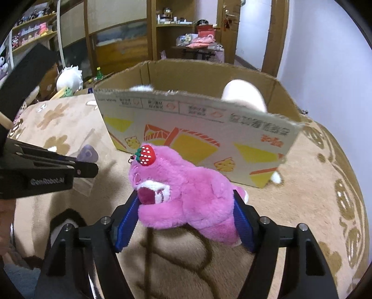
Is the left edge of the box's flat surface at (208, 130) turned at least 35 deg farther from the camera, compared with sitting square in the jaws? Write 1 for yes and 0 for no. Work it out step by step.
Normal (right, down, forward): x=-0.32, y=0.70, z=-0.63
Line between the fingertips: x=1.00, y=0.00, z=0.01
Result: 0
